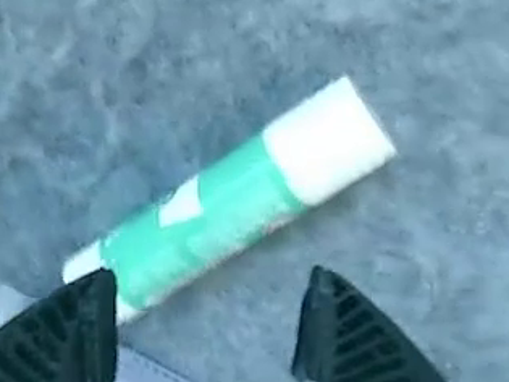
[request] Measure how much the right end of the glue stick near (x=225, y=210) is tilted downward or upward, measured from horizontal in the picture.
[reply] 34 deg upward
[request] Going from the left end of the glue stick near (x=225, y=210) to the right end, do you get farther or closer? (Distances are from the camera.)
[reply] closer
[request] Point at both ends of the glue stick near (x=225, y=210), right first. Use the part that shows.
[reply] (x=372, y=112) and (x=81, y=308)
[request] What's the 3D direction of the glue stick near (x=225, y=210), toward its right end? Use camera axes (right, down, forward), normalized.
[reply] [0.79, -0.54, -0.28]
